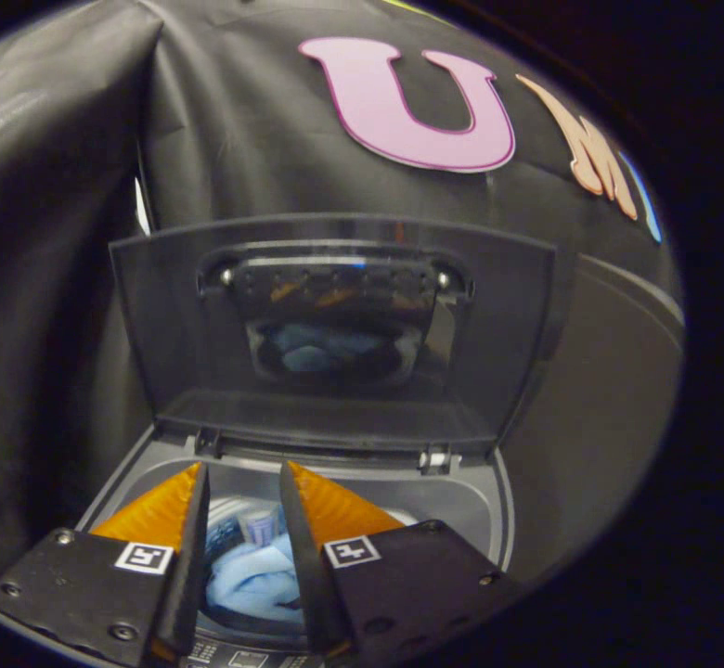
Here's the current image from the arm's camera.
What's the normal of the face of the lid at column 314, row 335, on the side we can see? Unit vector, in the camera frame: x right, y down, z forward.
[0.02, 0.46, -0.89]
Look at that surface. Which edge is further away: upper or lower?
Lower
